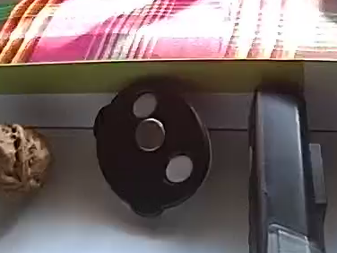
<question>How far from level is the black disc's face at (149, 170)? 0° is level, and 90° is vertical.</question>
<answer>33 deg</answer>
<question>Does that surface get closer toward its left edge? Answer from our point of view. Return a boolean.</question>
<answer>False</answer>
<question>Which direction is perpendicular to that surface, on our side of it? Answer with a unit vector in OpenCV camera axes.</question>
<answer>x=-0.40, y=-0.17, z=-0.90</answer>
